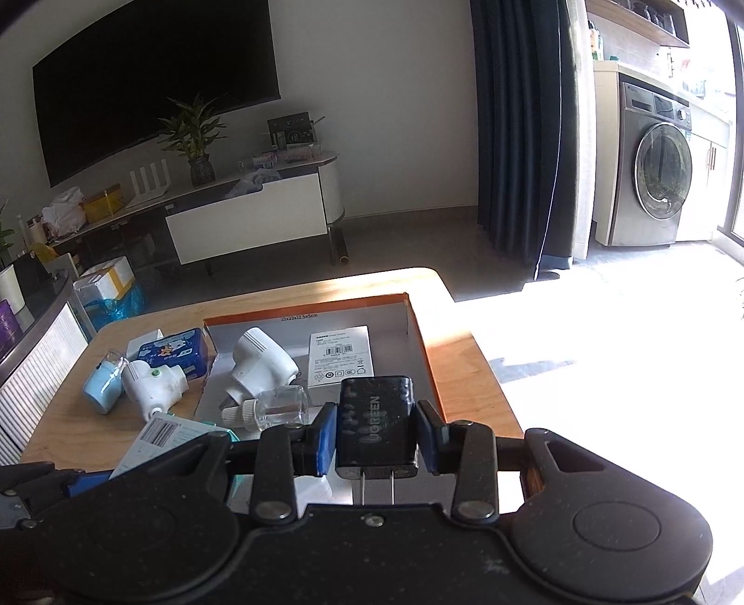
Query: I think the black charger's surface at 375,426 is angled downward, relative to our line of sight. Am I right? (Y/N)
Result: N
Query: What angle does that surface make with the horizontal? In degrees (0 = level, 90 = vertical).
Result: 7 deg
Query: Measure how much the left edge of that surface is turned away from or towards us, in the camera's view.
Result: 5 deg away from us
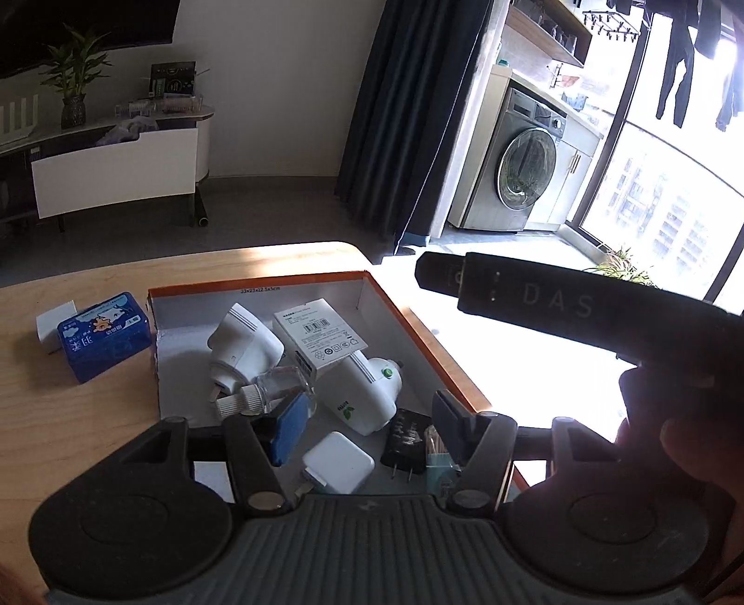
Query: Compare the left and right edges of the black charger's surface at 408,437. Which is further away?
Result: The right edge
